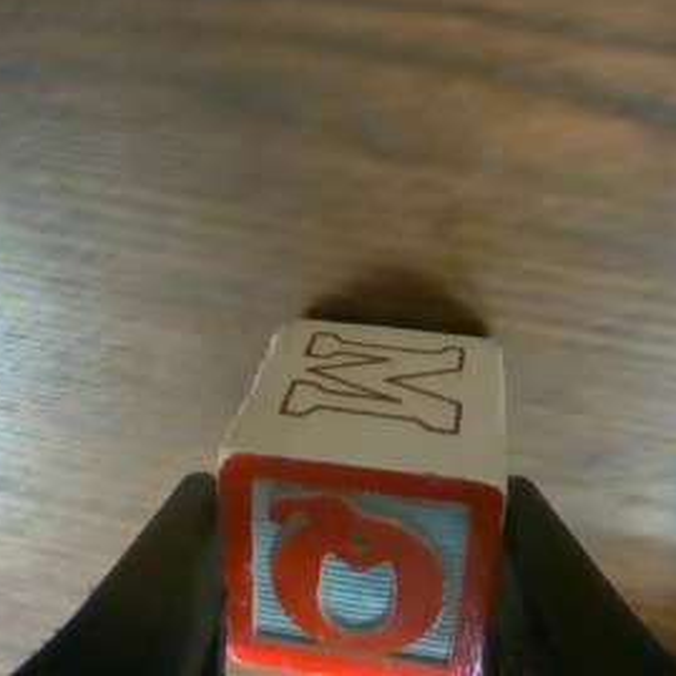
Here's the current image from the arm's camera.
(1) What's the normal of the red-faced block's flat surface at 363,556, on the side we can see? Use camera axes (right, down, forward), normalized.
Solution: [-0.12, 0.29, -0.95]
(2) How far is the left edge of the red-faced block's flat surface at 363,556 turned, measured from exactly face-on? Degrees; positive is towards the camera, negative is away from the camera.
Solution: -6
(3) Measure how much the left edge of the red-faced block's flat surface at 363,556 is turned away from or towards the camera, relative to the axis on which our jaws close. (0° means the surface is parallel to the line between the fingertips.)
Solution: Away from the camera by 5 degrees
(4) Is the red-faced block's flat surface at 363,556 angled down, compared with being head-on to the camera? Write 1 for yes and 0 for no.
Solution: 1
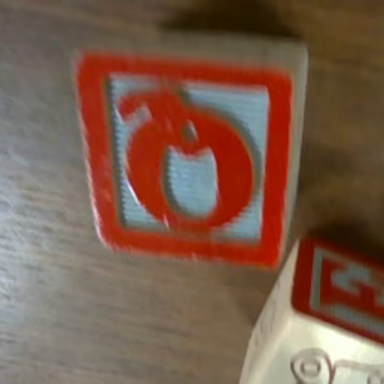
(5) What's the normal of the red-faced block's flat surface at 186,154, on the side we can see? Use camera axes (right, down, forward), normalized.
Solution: [-0.24, 0.40, -0.88]
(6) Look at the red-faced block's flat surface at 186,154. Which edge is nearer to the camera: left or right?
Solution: The right edge
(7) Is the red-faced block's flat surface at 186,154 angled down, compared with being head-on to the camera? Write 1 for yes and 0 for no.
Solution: 1
